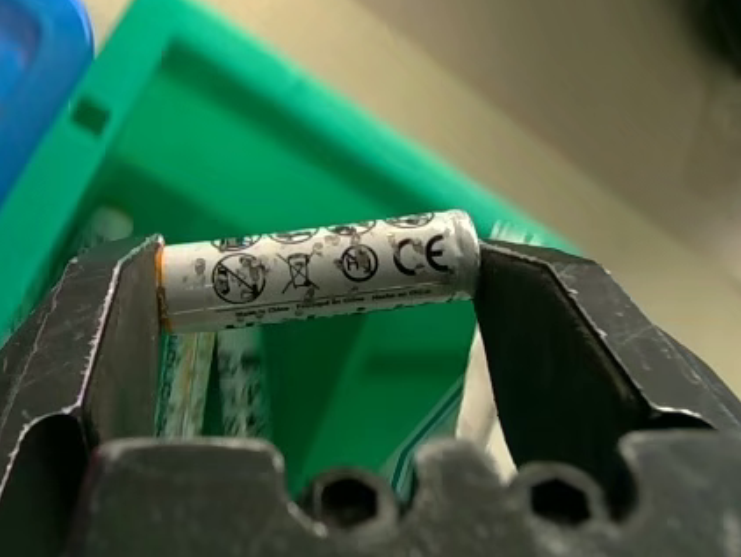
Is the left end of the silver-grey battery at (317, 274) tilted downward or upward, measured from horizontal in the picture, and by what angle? 7° down
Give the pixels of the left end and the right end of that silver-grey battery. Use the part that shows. (159, 294) and (479, 252)
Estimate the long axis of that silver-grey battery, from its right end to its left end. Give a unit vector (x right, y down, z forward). (-0.99, 0.13, -0.08)
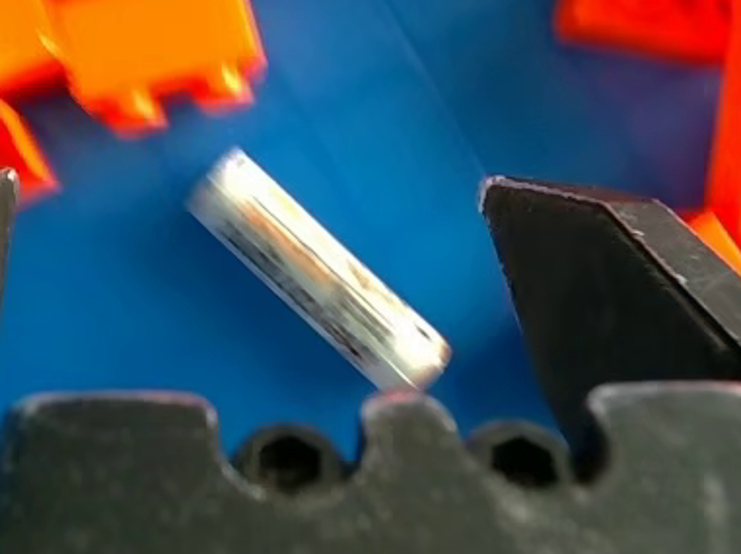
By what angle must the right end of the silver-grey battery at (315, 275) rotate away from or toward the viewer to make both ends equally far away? turn it 7° toward the viewer
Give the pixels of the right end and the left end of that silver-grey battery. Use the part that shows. (430, 384) and (208, 174)
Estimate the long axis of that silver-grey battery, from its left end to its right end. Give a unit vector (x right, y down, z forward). (0.71, 0.68, 0.17)
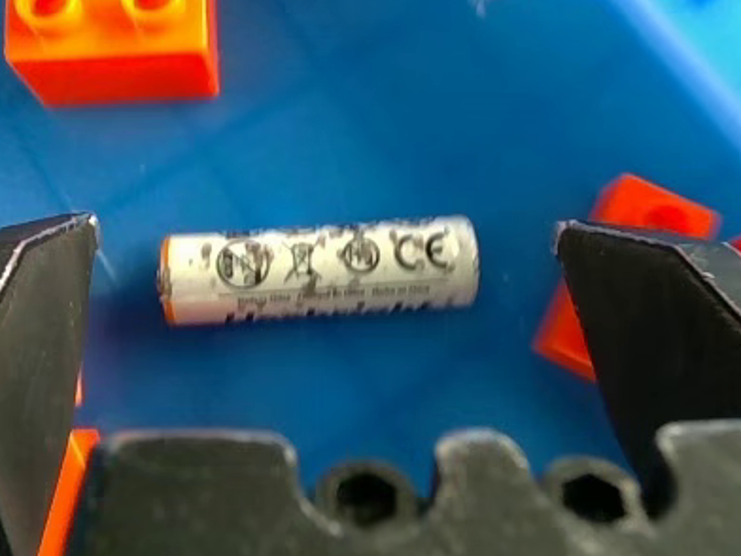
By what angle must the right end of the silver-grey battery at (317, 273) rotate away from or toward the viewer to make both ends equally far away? turn it 8° toward the viewer
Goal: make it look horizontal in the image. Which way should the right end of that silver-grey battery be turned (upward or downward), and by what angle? turn it 5° down
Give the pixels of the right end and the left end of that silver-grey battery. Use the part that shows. (479, 258) and (159, 288)
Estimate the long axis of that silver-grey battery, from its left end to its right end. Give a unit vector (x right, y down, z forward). (0.98, -0.10, 0.19)
